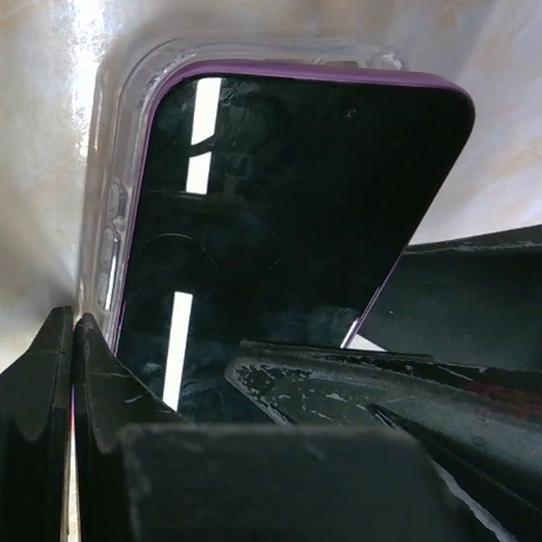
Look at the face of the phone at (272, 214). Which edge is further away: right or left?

the right edge

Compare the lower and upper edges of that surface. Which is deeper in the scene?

the lower edge

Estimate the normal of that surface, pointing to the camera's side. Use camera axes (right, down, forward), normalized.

x=0.29, y=0.57, z=-0.77

